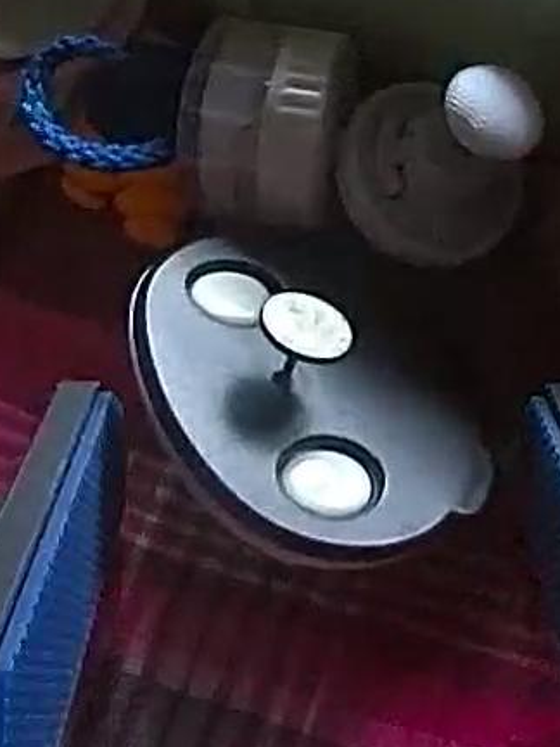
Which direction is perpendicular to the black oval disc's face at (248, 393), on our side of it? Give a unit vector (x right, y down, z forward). [0.22, -0.62, -0.75]
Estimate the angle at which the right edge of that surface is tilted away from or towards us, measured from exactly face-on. away by 15 deg
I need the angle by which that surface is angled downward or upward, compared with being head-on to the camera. up by 38 deg
